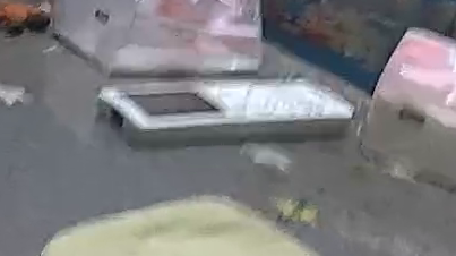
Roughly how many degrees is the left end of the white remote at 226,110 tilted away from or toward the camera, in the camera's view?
toward by 38 degrees
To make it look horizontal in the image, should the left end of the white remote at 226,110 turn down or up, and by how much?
turn it up by 1 degree
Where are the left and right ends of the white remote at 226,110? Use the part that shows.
97,115 and 354,109
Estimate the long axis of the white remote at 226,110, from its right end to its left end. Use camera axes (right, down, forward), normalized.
[-0.80, 0.04, -0.60]
